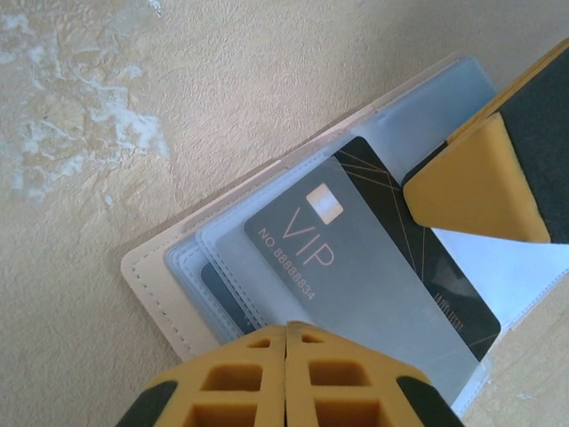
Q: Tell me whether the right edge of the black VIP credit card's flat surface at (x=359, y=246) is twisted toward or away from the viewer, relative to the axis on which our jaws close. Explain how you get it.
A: Normal (right, down, forward): x=0.31, y=-0.15, z=-0.94
Line between the fingertips: x=1.00, y=0.01, z=0.00
Result: away from the viewer
